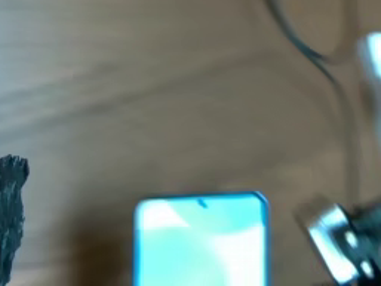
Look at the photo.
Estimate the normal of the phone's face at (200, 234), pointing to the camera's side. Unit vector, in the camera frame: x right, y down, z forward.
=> x=0.05, y=0.01, z=-1.00
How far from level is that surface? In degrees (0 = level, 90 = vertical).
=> 34 deg
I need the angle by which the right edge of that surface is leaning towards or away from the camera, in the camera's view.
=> 5 deg away from the camera
